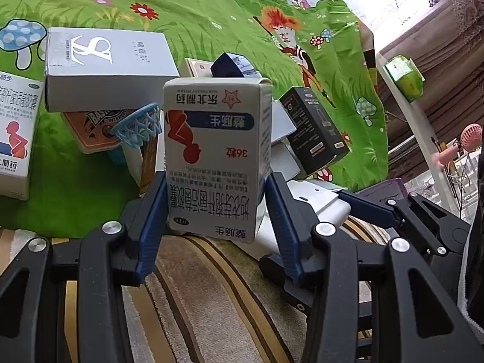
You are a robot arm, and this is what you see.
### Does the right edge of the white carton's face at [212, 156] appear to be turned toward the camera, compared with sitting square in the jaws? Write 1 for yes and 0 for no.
1

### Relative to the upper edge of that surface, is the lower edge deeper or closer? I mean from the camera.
Deeper

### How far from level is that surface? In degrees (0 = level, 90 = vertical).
66 deg

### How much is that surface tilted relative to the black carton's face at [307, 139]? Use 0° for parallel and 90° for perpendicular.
36 deg

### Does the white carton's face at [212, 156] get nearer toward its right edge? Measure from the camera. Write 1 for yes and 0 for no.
1

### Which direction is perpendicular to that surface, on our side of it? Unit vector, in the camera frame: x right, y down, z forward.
(-0.14, 0.38, -0.91)

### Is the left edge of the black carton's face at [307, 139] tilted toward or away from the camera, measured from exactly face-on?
Away

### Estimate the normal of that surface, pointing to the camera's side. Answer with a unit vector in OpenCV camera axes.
(-0.69, 0.20, -0.70)

